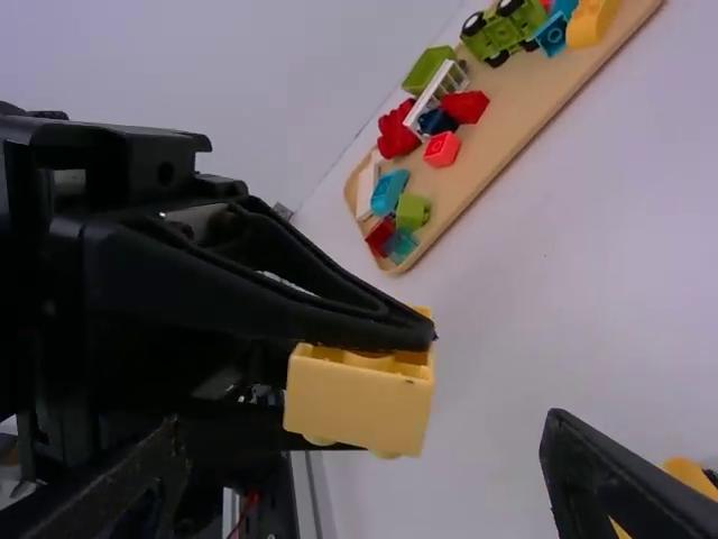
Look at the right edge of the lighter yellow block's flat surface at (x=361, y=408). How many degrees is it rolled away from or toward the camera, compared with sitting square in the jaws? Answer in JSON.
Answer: {"direction": "toward", "degrees": 6}
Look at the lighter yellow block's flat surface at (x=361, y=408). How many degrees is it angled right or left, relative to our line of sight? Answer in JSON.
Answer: {"direction": "left", "degrees": 7}
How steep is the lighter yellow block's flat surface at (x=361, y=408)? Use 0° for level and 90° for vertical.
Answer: 62 deg.
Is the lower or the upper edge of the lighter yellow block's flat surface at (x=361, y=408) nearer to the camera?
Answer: The upper edge.
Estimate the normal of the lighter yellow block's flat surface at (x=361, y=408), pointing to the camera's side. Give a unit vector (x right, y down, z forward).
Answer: (-0.11, 0.24, -0.96)
